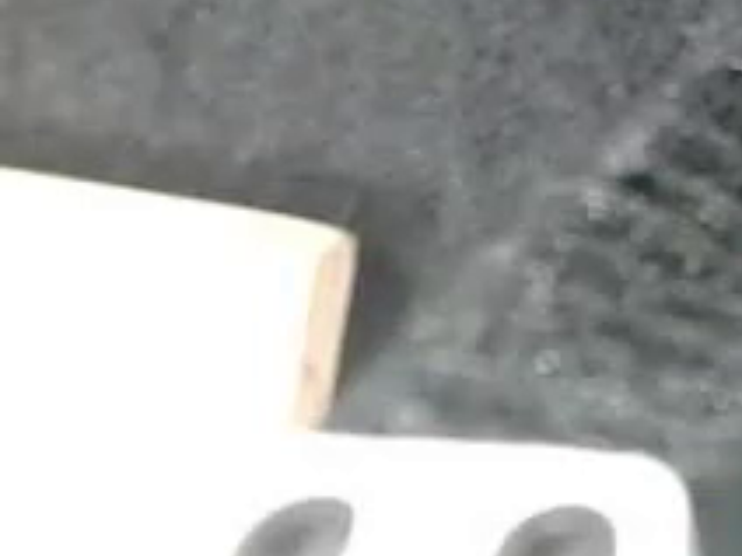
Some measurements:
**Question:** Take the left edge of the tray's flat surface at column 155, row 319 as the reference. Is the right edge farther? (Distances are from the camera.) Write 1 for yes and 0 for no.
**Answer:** 0

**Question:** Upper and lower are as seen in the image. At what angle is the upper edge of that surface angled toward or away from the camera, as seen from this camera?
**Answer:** toward by 18 degrees

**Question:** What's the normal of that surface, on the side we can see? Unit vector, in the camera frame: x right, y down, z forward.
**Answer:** x=-0.39, y=0.27, z=-0.88

